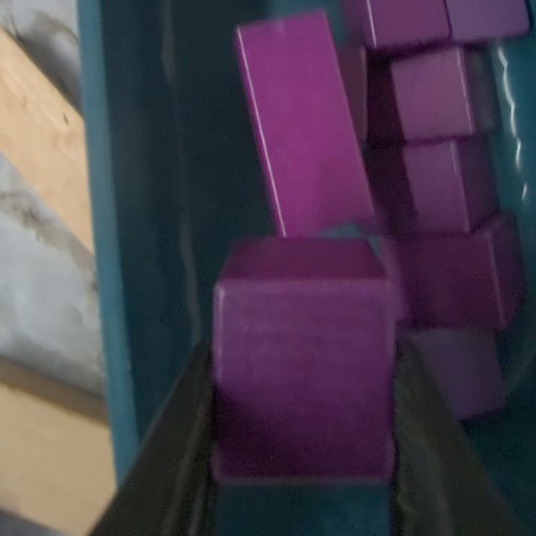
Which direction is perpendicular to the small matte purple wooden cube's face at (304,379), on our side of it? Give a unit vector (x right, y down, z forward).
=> x=-0.04, y=0.25, z=-0.97
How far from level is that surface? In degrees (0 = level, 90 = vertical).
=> 10 degrees
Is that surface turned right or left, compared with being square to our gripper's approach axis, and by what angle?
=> 2 degrees right
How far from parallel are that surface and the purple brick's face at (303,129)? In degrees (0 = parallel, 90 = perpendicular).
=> 9 degrees
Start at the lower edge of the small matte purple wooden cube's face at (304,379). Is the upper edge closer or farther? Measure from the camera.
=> closer
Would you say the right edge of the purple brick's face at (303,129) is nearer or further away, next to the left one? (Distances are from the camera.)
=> further away
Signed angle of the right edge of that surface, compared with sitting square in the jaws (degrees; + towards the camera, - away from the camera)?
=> -11
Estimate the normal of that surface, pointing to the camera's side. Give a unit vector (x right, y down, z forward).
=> x=0.11, y=0.19, z=-0.98
